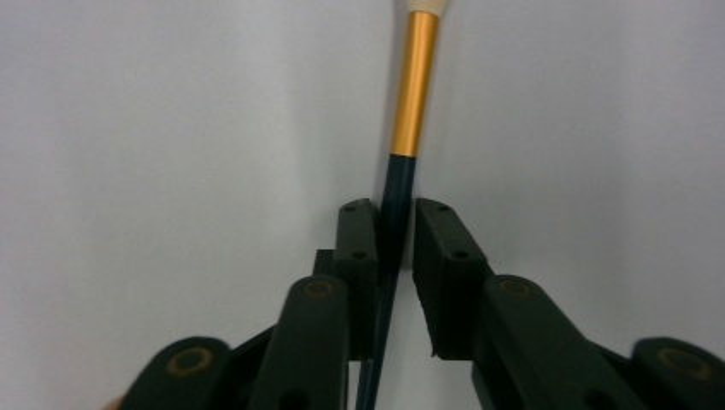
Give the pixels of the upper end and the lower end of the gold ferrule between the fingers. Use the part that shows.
(x=427, y=12) and (x=402, y=155)
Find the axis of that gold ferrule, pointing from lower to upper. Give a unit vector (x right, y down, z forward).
(0.15, -0.97, -0.19)
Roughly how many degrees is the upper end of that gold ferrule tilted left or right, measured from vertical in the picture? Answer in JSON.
{"direction": "right", "degrees": 10}
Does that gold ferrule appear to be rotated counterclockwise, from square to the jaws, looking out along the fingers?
no
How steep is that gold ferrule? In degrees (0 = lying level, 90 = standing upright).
1°
